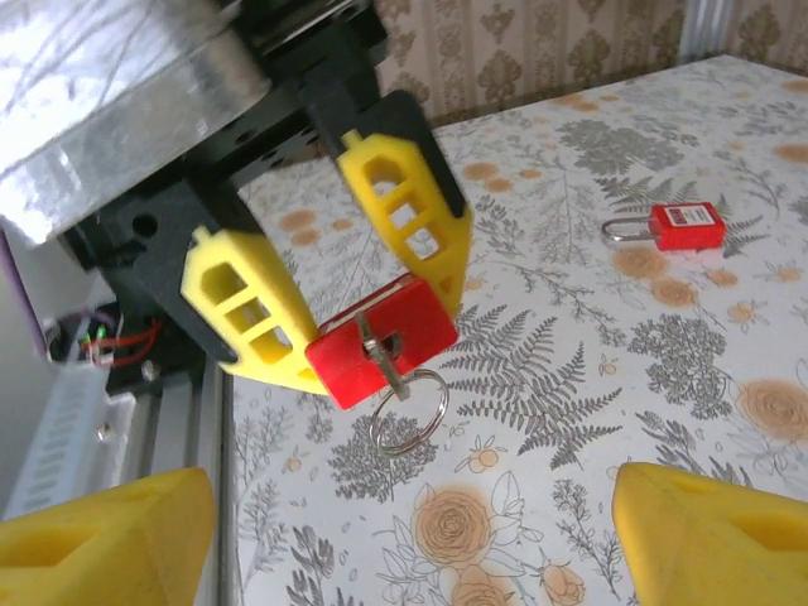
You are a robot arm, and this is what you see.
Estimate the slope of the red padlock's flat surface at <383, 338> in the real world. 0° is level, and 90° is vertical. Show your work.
Normal (right, down, forward): x=0.08, y=0.09, z=-0.99
Up: x=-0.16, y=-0.75, z=-0.64
Result: 56°.
